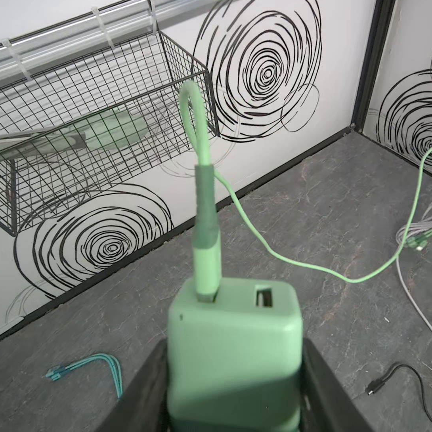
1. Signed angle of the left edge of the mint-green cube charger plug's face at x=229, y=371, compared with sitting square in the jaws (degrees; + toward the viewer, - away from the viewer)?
-6
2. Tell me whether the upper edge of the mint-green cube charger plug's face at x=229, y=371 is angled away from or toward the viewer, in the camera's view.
Toward.
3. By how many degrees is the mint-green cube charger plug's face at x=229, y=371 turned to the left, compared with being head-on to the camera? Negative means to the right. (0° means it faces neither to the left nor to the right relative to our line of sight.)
8
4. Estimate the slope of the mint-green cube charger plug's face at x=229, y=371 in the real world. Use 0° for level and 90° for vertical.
48°.
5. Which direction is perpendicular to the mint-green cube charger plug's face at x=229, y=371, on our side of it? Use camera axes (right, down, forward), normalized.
x=-0.16, y=0.17, z=-0.97
